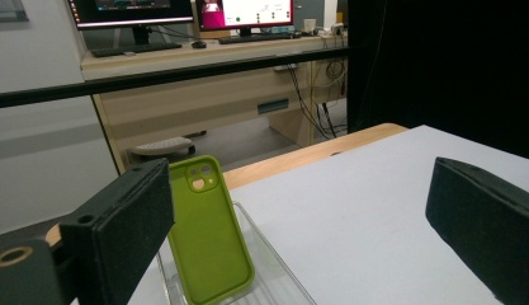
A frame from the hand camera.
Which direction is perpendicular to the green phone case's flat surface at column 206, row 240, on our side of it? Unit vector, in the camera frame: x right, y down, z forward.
x=0.30, y=-0.25, z=-0.92

